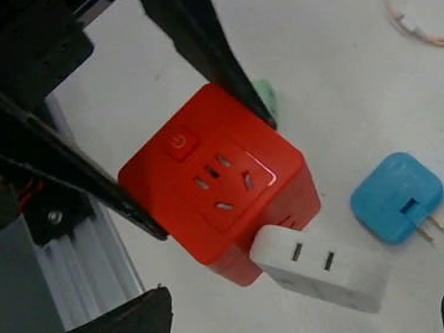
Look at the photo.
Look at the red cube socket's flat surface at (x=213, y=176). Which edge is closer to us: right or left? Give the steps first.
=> Normal (right, down, forward): [-0.30, -0.39, -0.87]
Result: The right edge.
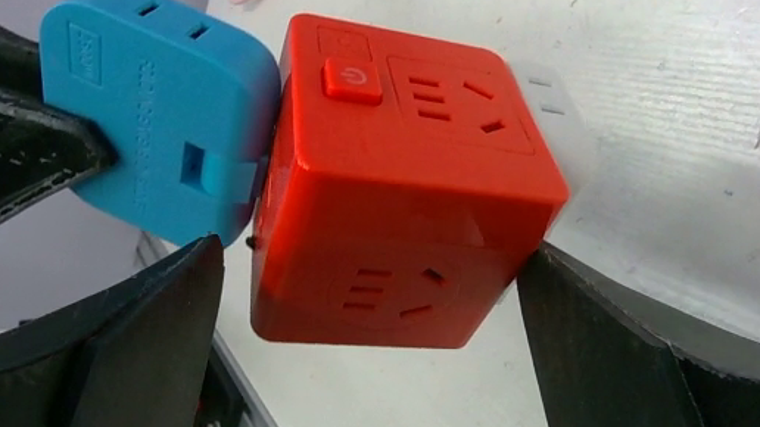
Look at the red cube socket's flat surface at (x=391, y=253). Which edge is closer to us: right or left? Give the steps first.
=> Normal (right, down, forward): [0.12, 0.72, -0.69]
Result: The left edge.
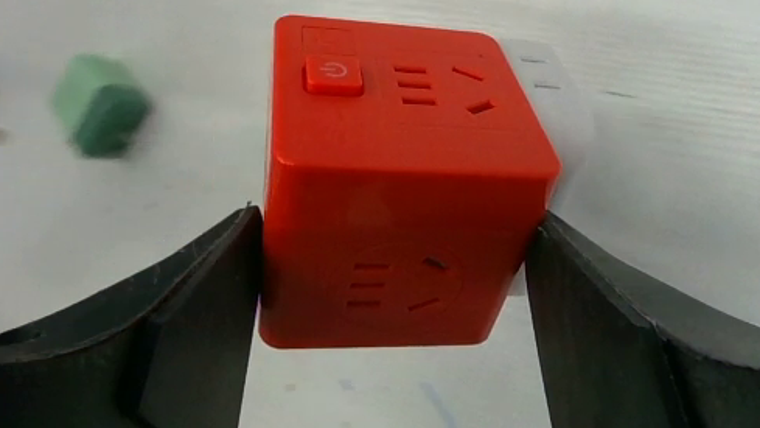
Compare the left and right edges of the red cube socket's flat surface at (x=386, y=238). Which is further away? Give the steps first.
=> Normal (right, down, forward): [0.11, 0.67, -0.74]
Result: The right edge.
